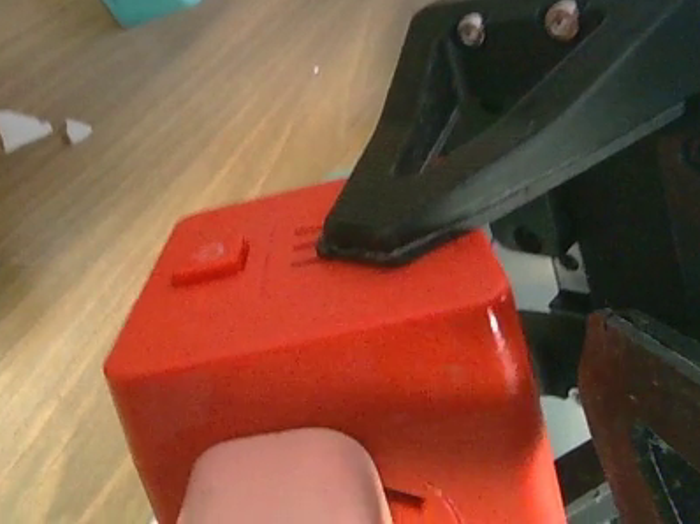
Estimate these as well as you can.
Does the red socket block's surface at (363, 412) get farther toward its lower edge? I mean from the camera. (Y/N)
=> Y
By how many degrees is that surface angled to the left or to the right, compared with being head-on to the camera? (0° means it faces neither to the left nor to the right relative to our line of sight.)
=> 2° right
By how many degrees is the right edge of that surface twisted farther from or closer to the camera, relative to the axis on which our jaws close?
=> 5° closer
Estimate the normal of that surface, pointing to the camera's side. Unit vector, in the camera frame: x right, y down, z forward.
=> (0.02, 0.43, -0.90)
